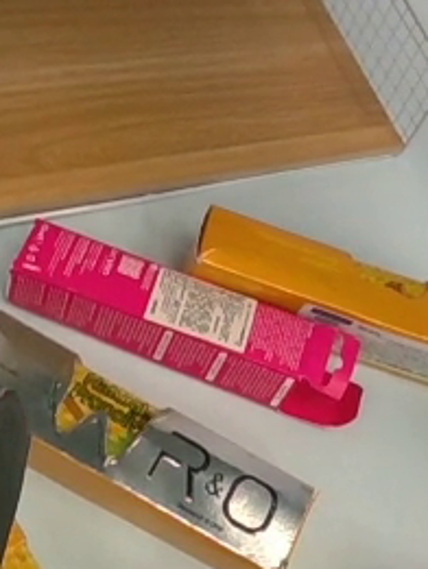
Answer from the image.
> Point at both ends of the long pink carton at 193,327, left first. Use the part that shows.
16,258 and 364,394
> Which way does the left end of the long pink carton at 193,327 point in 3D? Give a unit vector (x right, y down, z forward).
[-0.93, -0.37, -0.08]
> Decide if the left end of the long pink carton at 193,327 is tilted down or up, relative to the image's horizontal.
Up
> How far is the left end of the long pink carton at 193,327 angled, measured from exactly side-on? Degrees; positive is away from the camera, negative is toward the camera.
-4
